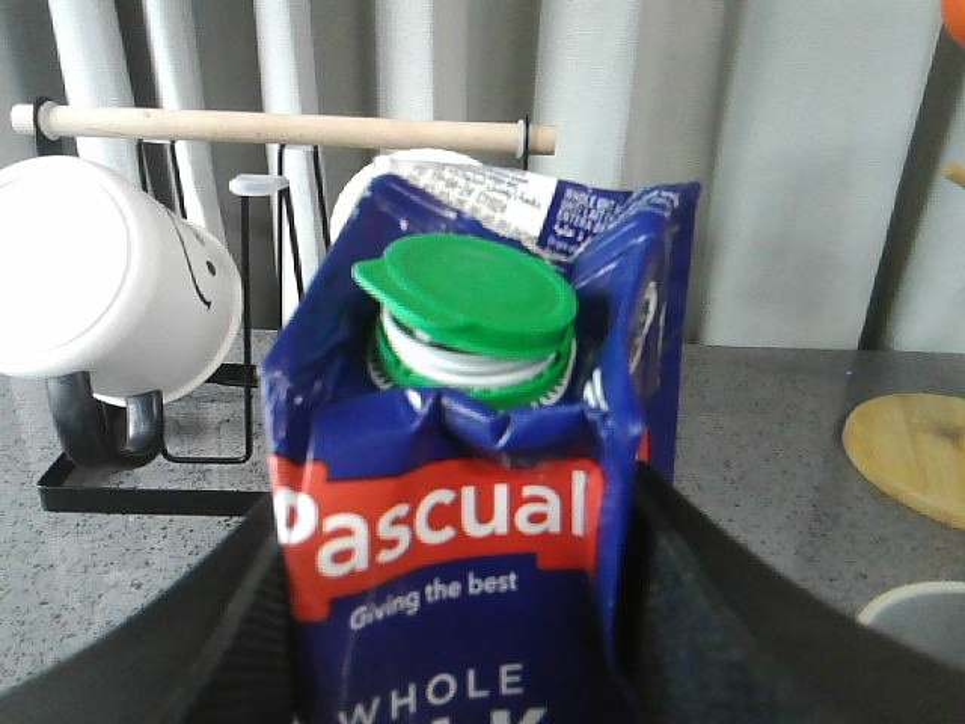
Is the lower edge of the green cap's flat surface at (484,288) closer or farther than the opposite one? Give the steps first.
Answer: Normal (right, down, forward): [0.23, -0.79, -0.56]
Result: Closer
